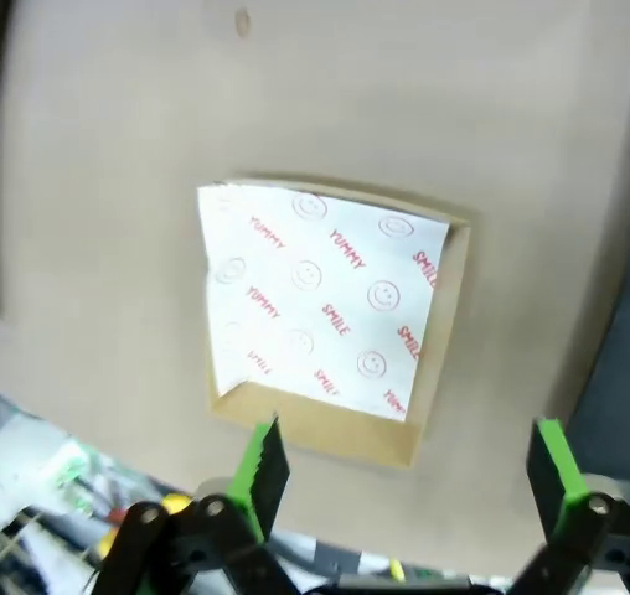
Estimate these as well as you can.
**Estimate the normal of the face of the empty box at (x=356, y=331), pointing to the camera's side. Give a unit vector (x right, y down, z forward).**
(-0.31, 0.32, -0.90)

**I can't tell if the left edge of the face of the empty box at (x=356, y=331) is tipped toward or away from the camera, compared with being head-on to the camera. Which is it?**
Away from the camera

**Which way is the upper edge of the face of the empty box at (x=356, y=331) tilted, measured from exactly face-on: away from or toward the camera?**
Toward the camera

